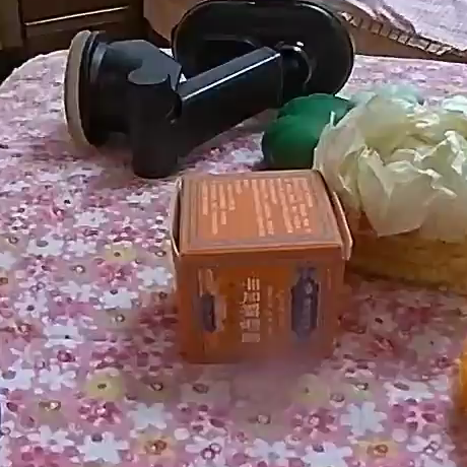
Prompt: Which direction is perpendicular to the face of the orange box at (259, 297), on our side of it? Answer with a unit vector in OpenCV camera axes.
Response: [0.05, 0.54, -0.84]

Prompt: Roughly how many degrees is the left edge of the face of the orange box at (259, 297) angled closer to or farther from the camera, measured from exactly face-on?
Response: Closer by 6 degrees.

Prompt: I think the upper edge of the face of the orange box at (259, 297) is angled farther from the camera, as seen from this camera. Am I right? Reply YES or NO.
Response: NO

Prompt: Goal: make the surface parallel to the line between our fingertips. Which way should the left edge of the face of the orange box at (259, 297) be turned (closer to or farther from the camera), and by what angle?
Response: Turn it farther from the camera by 3 degrees.

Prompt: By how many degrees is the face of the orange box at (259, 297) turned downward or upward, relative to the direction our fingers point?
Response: Down by 14 degrees.

